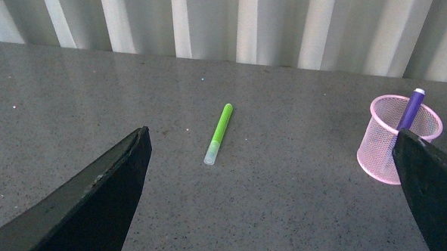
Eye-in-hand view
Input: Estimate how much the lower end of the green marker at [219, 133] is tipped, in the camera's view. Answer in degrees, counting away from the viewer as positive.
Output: -44
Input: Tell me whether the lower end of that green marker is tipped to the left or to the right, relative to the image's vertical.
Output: to the left
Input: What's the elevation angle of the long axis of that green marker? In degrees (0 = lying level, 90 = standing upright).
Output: 2°
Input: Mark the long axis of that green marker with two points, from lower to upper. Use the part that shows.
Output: [207, 164] and [229, 104]
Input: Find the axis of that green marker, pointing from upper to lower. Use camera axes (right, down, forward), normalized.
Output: [-0.24, 0.66, -0.71]
